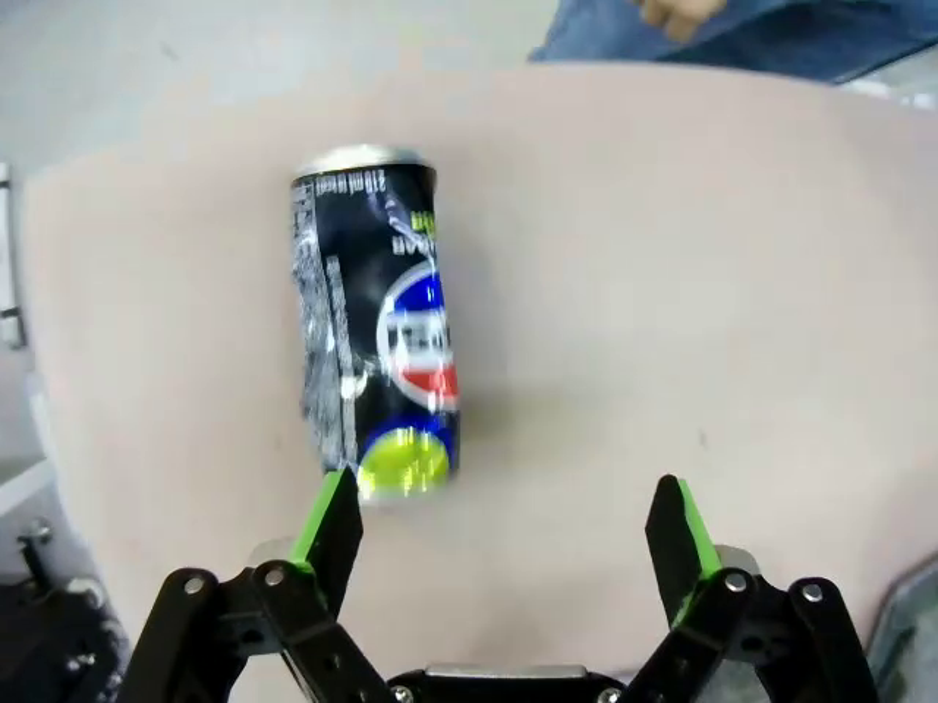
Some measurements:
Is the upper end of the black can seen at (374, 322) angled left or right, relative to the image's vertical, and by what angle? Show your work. Ends: upper (357, 146); lower (396, 497)
Result: left by 6 degrees
